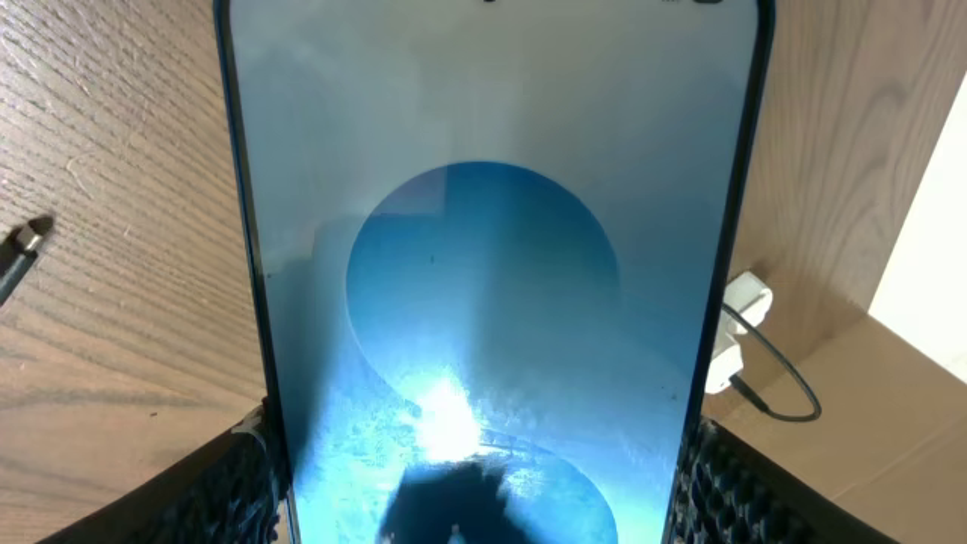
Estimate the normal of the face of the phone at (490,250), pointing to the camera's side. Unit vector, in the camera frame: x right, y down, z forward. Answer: [-0.01, 0.32, -0.95]
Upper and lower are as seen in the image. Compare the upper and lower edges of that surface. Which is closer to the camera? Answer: upper
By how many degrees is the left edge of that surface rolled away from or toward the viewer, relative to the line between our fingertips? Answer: 0°
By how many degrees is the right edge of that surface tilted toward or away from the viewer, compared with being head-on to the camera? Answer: 0°
